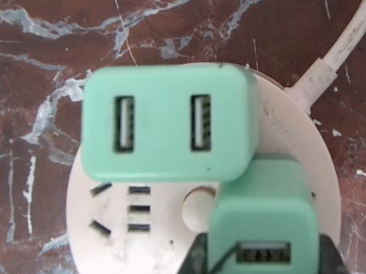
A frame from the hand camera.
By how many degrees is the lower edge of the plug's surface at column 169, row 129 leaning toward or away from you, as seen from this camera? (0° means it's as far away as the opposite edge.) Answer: Away from me by 7°
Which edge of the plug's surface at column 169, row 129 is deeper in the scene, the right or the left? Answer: The left edge
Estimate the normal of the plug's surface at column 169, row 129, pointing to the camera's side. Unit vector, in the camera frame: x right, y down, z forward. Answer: [-0.22, 0.14, -0.97]
